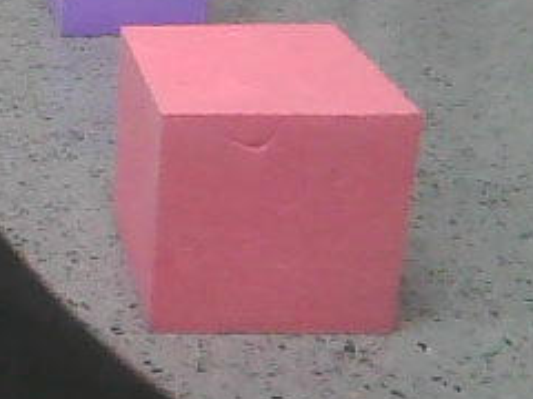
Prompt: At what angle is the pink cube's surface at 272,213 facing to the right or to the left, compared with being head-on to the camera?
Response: 16 deg right

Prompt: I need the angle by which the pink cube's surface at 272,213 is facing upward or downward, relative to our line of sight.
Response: 33 deg down

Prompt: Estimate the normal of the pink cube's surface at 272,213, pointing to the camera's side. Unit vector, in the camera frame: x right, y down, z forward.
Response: (0.23, 0.52, -0.82)

